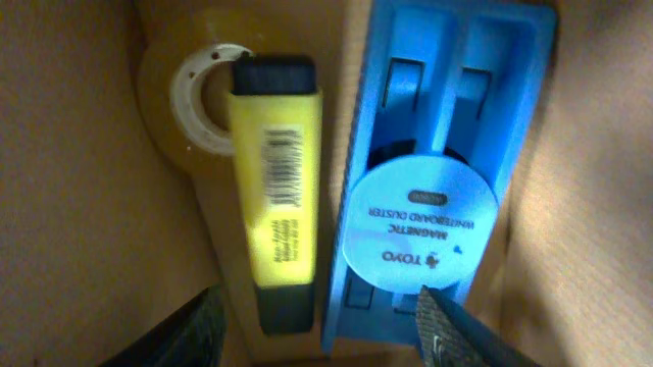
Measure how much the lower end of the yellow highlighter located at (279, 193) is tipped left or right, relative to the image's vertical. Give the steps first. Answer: Ends: lower (284, 334); upper (274, 56)
Result: Right by 2°
